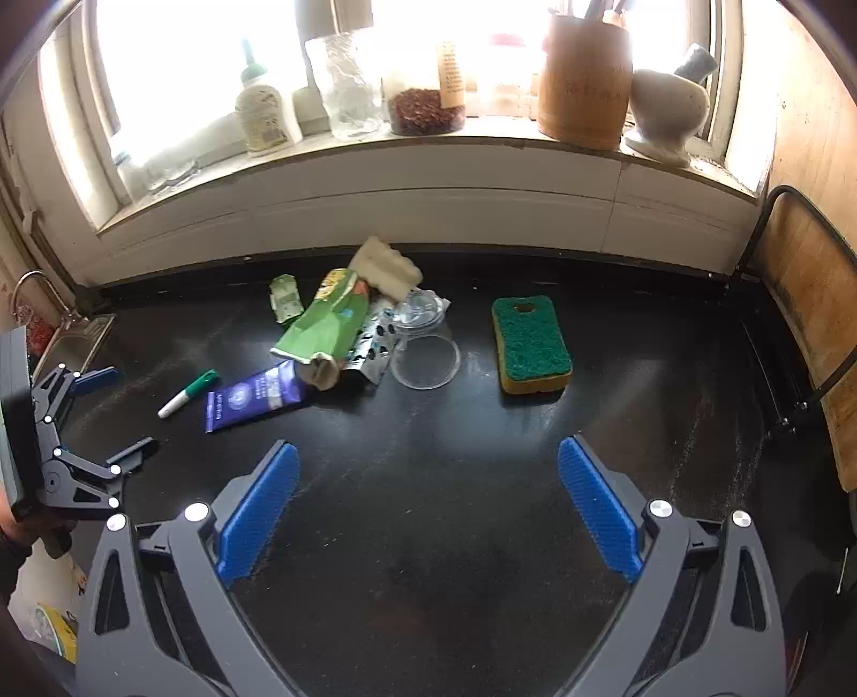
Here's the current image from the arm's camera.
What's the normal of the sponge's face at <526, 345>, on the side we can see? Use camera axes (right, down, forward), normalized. [-0.11, -0.60, -0.79]
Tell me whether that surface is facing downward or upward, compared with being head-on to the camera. up
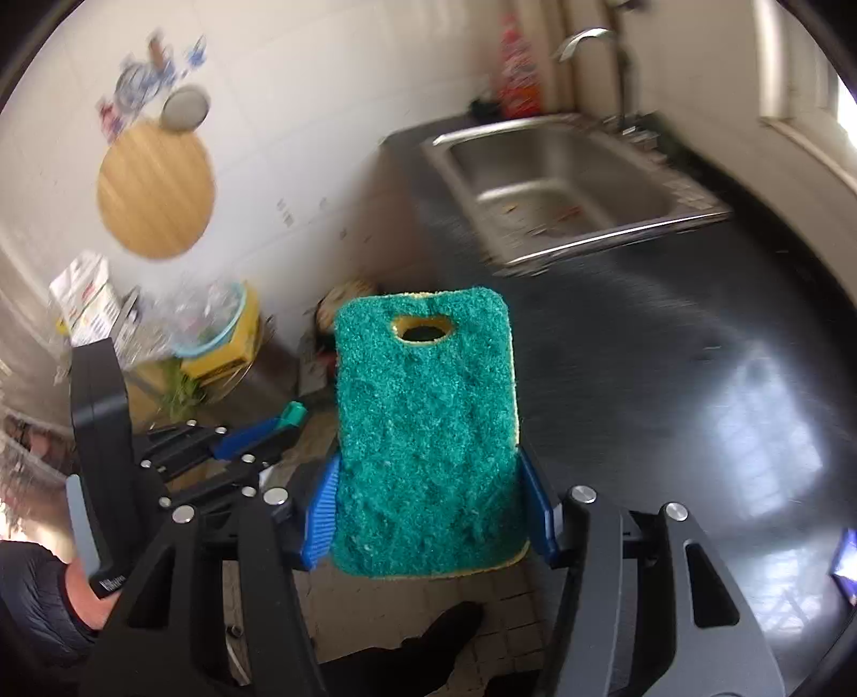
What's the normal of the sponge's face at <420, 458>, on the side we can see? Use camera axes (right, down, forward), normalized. [-0.01, -0.32, -0.95]
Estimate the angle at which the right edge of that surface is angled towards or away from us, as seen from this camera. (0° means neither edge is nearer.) 2° towards
